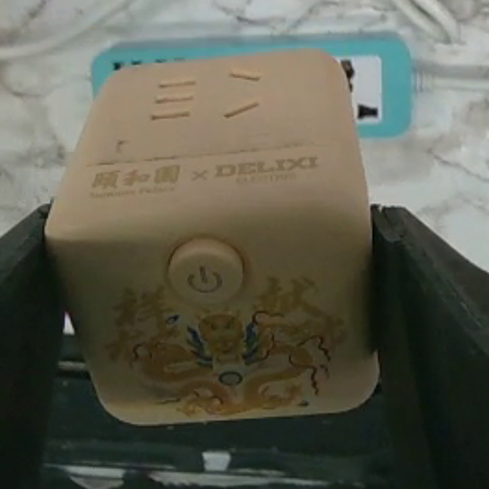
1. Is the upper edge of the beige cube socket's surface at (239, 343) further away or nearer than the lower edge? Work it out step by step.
Normal (right, down, forward): [-0.02, 0.60, -0.80]
Result: nearer
